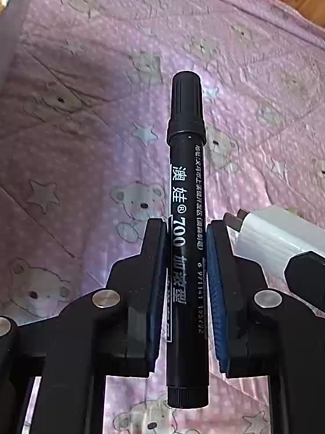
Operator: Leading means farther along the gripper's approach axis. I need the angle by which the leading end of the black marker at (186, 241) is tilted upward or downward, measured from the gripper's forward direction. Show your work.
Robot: Ends: upper (187, 71); lower (184, 408)
Axis, lower to upper (right, down, forward): [0.04, -0.95, 0.32]
Fingers: [0.05, -0.47, 0.88]
Result: up by 43 degrees
